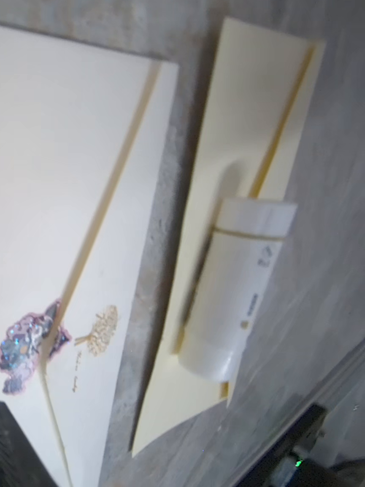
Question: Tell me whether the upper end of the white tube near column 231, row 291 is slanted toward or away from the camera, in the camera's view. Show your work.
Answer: Ends: upper column 261, row 199; lower column 203, row 377
Axis, lower to upper (right, down, forward): [0.20, -0.97, -0.16]
Result: toward

